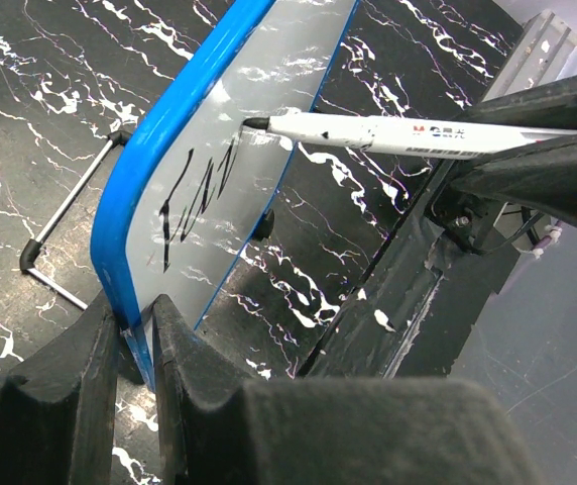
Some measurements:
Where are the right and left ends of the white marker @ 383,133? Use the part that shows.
570,148 and 243,122
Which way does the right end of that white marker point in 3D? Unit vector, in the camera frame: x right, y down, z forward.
x=0.95, y=0.09, z=0.29
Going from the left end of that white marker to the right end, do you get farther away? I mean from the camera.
yes
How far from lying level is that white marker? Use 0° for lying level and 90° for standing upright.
13°
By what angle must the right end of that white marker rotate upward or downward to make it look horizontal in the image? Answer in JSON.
{"turn": "up", "degrees": 5}
